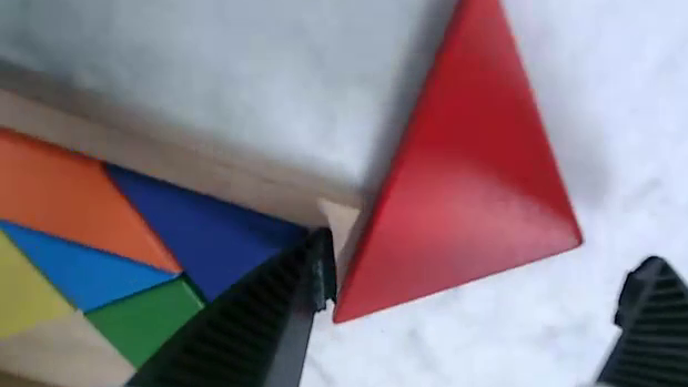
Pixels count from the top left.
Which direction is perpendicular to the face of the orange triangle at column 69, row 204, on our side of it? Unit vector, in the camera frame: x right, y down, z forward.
(-0.09, 0.50, -0.86)

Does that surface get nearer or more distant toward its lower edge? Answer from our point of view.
More distant.

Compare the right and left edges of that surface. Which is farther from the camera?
Left.

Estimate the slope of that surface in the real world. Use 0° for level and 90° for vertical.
3°.

